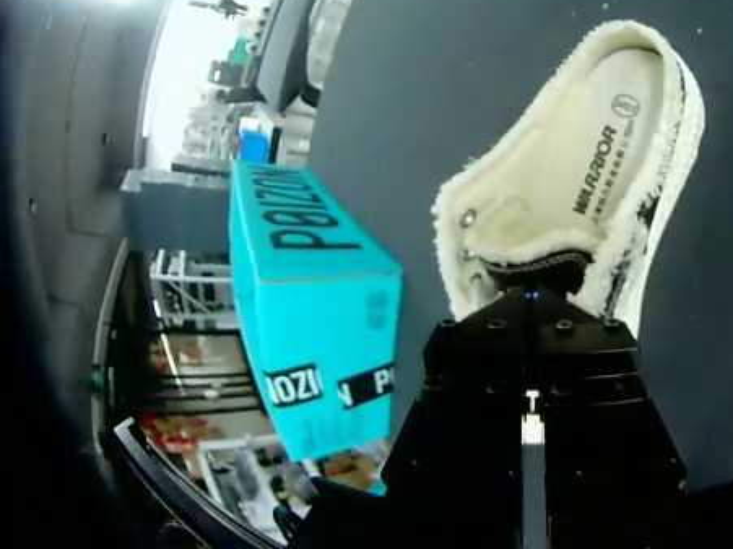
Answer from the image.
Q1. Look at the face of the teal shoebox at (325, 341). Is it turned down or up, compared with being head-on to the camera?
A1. down

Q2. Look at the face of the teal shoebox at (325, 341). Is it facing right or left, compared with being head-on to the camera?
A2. right

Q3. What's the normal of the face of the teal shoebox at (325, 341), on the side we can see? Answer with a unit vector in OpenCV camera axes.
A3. [0.43, 0.46, -0.78]

